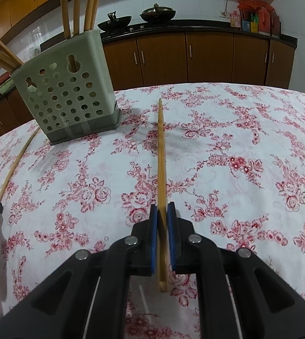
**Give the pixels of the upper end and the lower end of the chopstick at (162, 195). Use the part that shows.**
(160, 98) and (163, 292)

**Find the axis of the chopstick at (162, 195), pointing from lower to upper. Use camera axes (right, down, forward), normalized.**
(0.03, -0.76, 0.65)

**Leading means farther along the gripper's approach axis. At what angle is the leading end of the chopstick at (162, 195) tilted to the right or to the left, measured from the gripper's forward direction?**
1° to the left.

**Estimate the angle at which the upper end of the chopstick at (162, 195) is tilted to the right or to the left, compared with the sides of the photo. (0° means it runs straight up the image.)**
1° to the left.

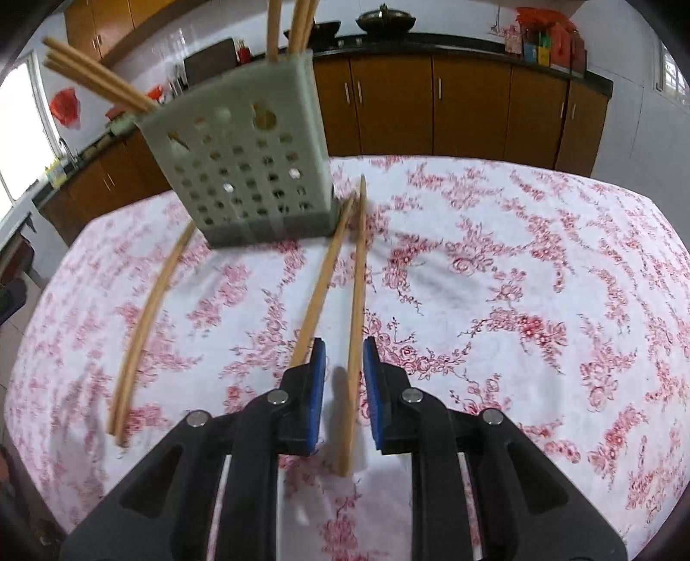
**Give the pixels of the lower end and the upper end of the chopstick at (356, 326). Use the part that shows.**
(345, 476) and (364, 174)

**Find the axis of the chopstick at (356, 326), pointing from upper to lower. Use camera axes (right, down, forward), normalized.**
(-0.08, 0.79, -0.61)

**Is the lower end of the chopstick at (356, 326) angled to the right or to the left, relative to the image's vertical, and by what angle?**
4° to the left.

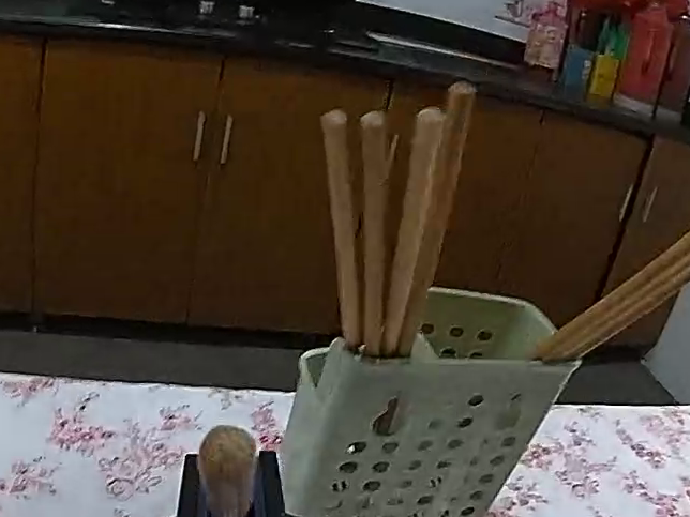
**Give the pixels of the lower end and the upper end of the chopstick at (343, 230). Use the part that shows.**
(352, 350) and (332, 109)

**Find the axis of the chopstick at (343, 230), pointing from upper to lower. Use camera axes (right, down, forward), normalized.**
(0.05, 0.68, 0.73)

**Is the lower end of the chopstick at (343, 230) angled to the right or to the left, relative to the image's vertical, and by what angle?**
5° to the right.

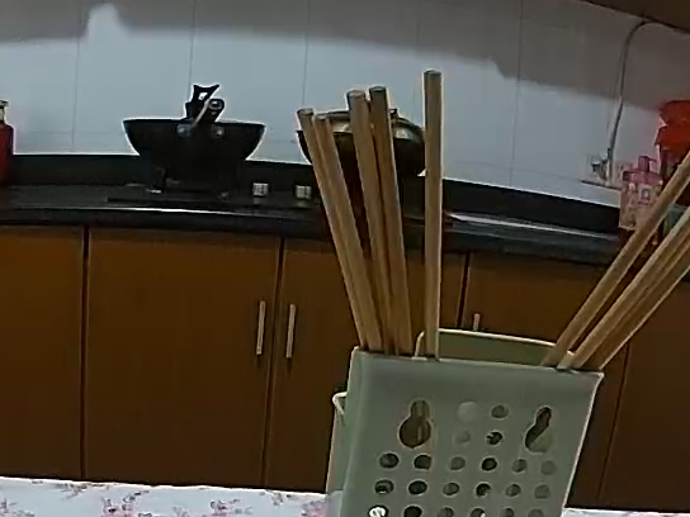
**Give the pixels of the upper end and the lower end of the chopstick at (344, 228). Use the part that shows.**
(310, 107) and (374, 351)

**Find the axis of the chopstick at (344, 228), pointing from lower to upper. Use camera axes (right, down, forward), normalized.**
(-0.22, -0.86, -0.46)

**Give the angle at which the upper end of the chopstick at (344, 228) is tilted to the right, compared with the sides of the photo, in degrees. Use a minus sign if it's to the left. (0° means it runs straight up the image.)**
-15

